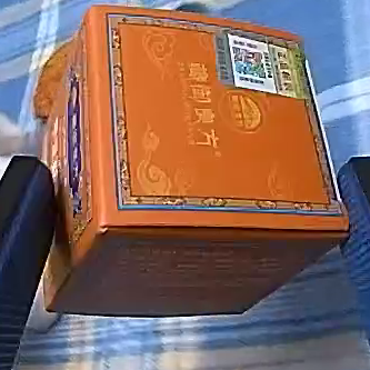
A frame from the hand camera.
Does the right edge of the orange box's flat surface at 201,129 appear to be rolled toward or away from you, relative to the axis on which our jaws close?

away

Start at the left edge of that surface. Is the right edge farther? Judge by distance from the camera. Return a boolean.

true

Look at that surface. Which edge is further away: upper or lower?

upper

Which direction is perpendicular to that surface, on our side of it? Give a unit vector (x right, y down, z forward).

[0.25, -0.45, -0.86]

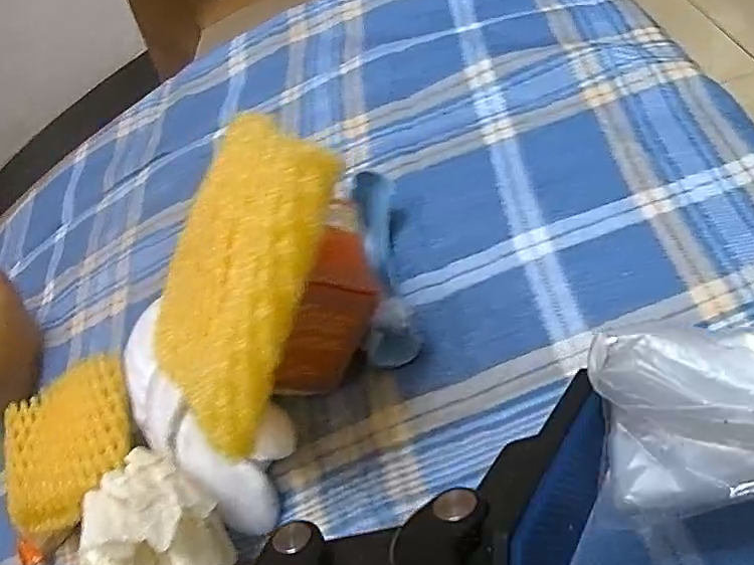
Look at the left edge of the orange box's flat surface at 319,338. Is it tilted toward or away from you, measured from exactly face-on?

toward

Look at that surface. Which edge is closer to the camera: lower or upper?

upper

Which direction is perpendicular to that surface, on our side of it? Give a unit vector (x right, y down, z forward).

[0.31, 0.67, -0.68]

